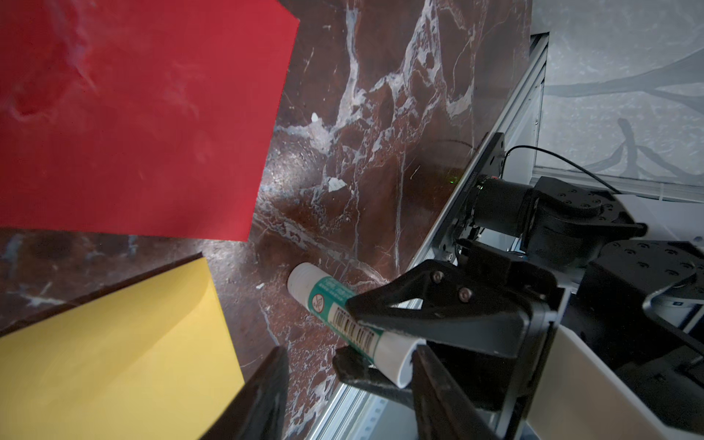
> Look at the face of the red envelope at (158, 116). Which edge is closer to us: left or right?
left
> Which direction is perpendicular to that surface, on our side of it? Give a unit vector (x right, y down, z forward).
x=0.72, y=0.28, z=-0.63
